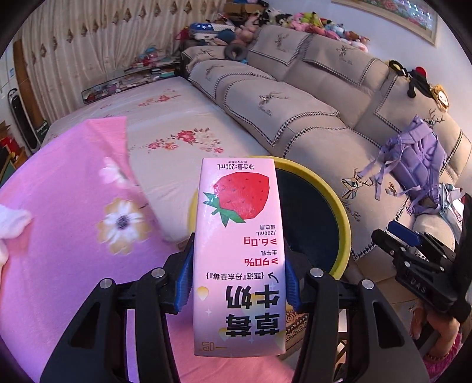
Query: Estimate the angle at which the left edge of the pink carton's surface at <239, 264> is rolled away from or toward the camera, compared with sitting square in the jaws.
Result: 0 degrees
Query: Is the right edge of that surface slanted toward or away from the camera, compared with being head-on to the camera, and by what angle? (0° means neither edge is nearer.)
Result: 2 degrees away from the camera
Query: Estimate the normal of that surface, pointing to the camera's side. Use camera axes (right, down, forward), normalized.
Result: [0.02, -0.48, -0.88]
